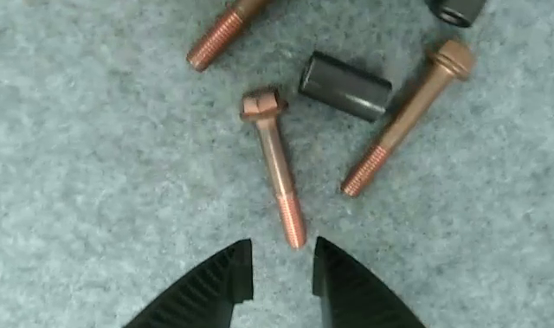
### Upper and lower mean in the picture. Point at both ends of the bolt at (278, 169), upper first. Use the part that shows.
(256, 90) and (300, 247)

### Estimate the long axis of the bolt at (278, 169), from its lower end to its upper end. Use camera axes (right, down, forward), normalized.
x=-0.25, y=-0.89, z=-0.38

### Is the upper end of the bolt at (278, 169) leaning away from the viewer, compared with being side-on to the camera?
nope

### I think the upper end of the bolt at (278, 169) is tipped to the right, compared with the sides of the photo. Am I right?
nope

